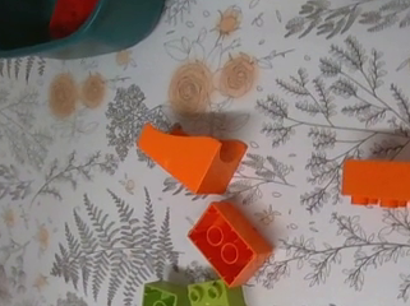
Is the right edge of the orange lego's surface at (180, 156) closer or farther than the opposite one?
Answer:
closer
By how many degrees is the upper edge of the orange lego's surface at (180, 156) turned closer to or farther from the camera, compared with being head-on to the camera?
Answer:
farther from the camera by 4 deg
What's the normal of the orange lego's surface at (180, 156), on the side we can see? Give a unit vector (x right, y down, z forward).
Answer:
[-0.62, -0.06, -0.79]
